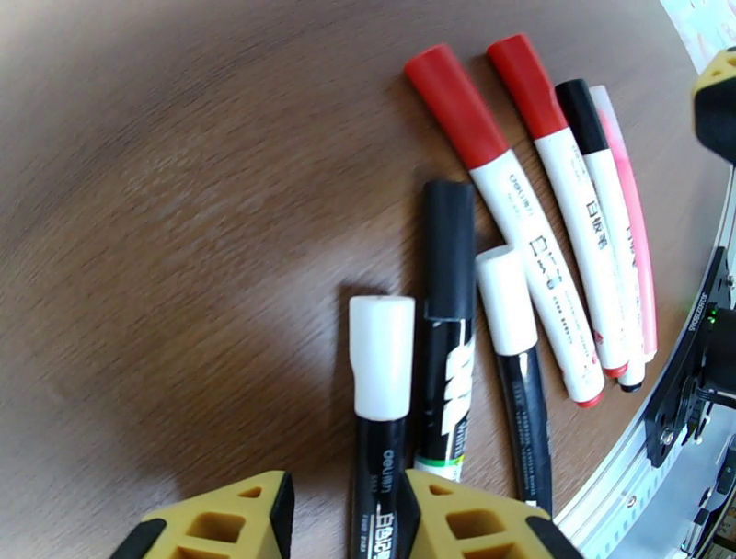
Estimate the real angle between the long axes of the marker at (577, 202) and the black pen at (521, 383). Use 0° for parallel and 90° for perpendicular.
8°

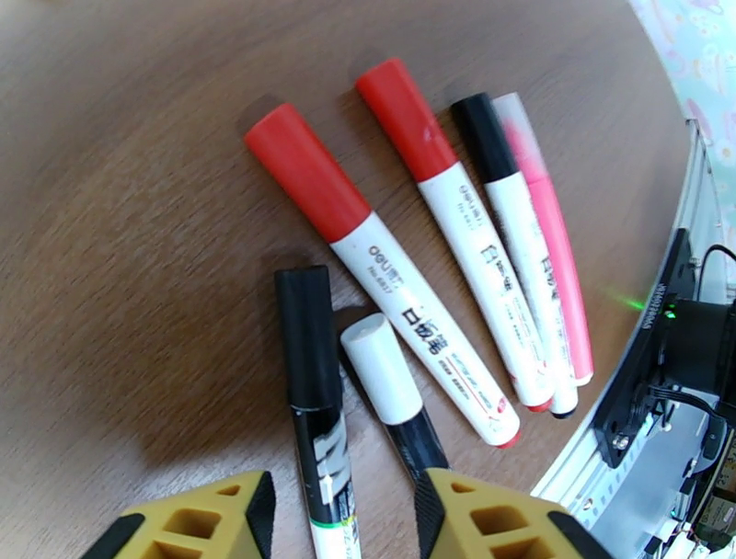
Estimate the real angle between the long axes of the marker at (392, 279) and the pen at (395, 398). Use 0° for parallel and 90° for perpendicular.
15°

